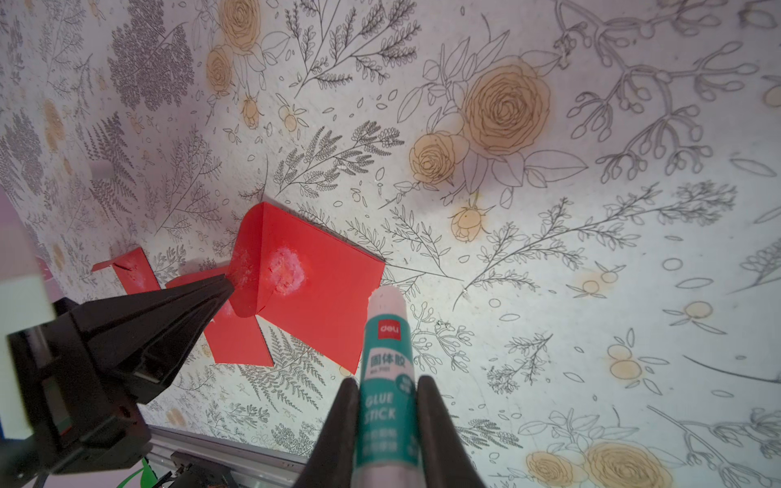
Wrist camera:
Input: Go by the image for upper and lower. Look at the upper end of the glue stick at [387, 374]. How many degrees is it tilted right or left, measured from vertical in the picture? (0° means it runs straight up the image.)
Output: 1 degree left
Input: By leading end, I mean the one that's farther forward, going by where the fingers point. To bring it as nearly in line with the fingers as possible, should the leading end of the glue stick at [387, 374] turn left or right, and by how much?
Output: turn it 1 degree right
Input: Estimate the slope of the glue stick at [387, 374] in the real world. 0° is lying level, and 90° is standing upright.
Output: 62 degrees
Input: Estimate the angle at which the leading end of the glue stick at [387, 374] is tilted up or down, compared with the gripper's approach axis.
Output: 3 degrees up
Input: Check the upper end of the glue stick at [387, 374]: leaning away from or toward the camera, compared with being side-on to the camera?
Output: away from the camera
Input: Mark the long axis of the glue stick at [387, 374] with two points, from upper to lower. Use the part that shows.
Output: [386, 286] and [388, 487]
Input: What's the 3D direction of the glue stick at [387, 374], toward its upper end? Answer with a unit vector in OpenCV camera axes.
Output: (-0.02, -0.50, 0.86)
